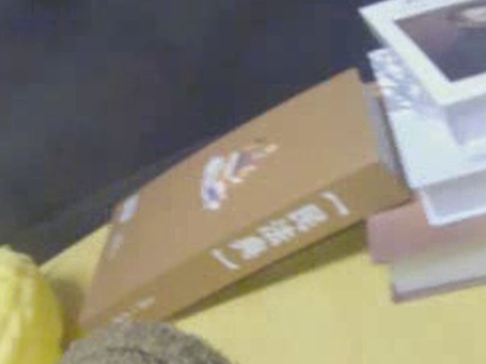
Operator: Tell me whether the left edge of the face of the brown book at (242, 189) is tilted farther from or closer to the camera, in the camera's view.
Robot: farther
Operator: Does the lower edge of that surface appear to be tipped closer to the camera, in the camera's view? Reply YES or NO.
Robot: YES
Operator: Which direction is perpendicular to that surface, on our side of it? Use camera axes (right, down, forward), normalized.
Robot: [-0.62, -0.66, -0.41]
